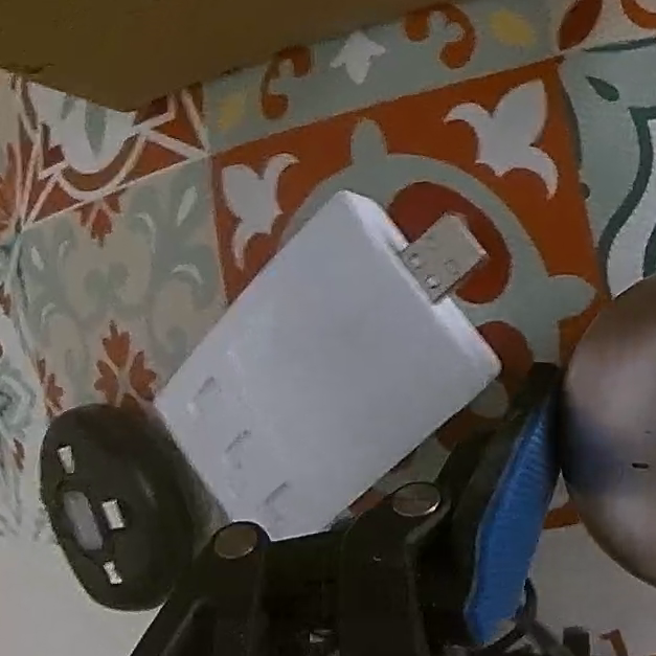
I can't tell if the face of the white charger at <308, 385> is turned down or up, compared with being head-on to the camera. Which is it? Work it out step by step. Normal (right, down, forward): x=-0.46, y=0.12, z=-0.88
Result: down
